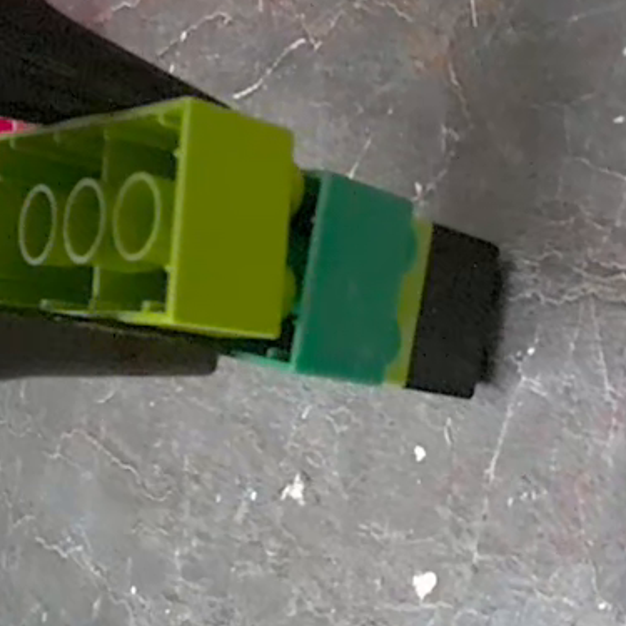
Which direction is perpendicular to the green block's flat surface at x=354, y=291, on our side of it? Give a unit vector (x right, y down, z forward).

[0.61, 0.17, -0.77]

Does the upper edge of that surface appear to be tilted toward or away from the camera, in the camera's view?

Toward

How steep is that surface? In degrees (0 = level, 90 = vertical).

86°

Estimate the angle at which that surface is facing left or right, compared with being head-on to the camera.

40° right

